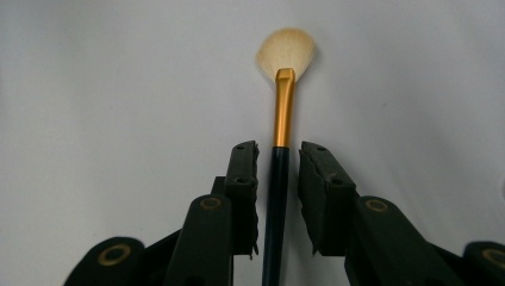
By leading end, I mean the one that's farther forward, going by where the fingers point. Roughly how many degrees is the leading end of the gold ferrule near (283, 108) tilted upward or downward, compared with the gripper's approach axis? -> Up by 65°
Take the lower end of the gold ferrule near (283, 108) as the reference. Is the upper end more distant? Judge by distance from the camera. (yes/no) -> Yes
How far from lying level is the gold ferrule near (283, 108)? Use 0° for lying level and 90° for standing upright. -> 2°
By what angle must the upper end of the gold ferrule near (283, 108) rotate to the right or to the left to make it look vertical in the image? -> Turn it left by 4°
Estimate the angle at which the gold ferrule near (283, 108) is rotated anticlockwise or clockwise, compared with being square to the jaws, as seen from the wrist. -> Clockwise by 5°
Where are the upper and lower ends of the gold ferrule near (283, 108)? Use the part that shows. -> (286, 68) and (281, 146)
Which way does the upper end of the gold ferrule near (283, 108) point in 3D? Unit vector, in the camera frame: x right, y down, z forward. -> [0.08, -0.99, 0.13]
